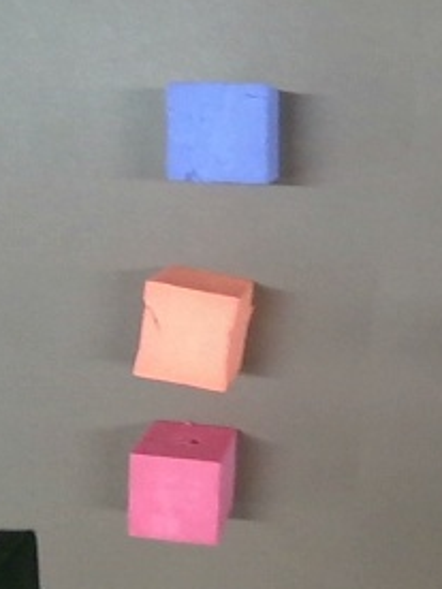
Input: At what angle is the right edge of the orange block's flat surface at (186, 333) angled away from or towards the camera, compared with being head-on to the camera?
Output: Towards by 12 degrees.
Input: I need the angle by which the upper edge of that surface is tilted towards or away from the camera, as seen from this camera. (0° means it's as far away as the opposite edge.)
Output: Towards by 13 degrees.
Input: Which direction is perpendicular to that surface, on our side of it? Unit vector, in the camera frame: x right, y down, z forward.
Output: (-0.16, 0.17, -0.97)
